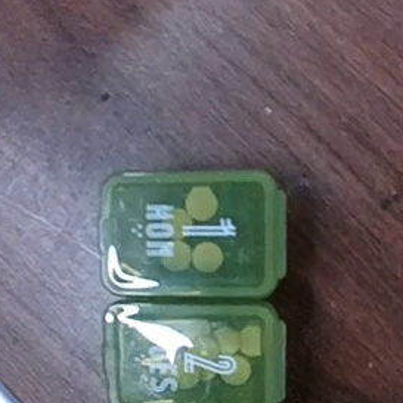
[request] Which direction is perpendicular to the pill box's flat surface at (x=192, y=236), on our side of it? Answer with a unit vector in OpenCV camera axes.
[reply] x=-0.18, y=-0.01, z=-0.98
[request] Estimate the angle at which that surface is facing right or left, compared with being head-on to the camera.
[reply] 11 deg left
